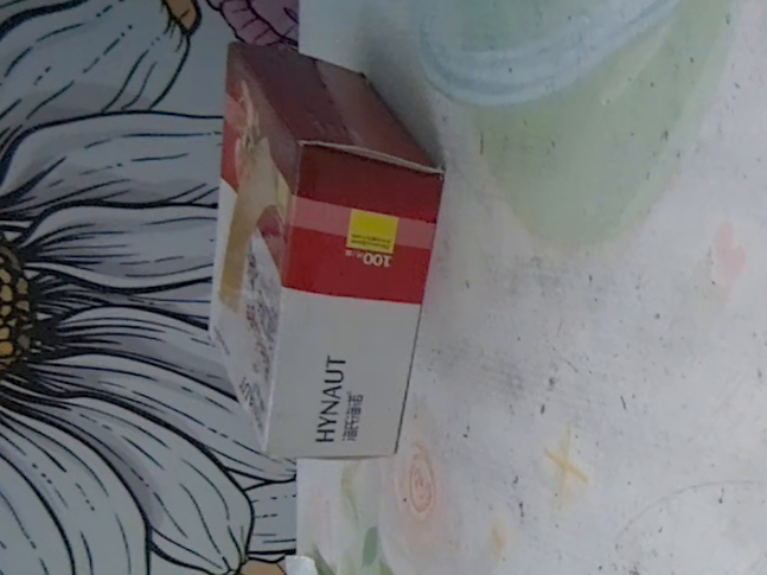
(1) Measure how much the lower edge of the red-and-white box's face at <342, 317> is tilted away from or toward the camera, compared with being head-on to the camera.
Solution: 26° away.
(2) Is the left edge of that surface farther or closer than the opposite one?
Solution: Closer.
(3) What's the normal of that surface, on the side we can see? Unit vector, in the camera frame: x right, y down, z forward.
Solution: x=0.20, y=0.41, z=-0.89
